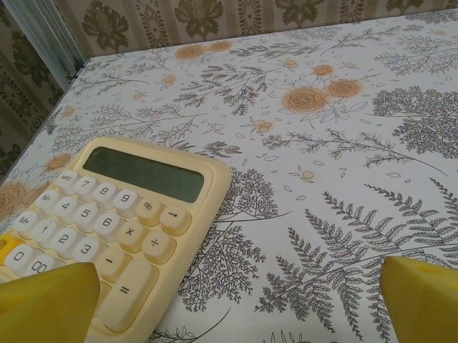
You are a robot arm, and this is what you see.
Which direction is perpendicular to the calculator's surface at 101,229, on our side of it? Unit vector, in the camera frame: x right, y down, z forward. (-0.12, -0.65, -0.75)
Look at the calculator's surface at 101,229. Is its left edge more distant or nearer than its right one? more distant
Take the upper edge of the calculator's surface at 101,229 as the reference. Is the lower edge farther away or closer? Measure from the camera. closer
